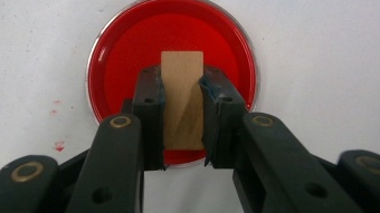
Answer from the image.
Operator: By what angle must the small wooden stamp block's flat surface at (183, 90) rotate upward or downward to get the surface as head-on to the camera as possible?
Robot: Turn it up by 3 degrees
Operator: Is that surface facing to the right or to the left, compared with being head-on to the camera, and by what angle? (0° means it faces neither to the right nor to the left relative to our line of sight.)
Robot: Right by 3 degrees
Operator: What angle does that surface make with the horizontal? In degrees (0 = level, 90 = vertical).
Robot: 6 degrees
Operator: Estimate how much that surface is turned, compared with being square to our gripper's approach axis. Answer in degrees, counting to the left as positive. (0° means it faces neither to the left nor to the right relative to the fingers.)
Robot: 1
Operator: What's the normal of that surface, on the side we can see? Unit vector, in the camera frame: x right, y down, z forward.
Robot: (0.07, 0.11, -0.99)
